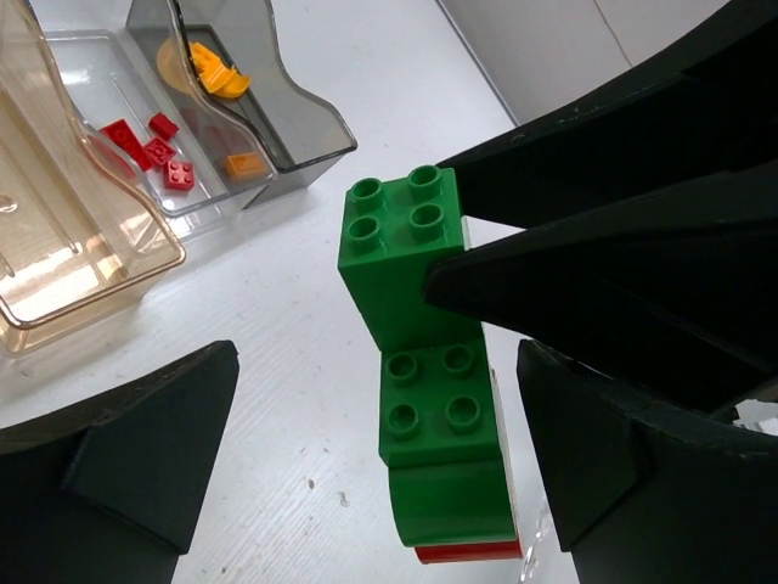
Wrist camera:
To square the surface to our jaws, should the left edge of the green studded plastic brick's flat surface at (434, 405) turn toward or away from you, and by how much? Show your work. Normal (right, down, forward): x=-0.27, y=-0.62, z=-0.73
Line between the fingertips: x=1.00, y=-0.01, z=-0.01
Result: Turn it toward me by 15 deg.
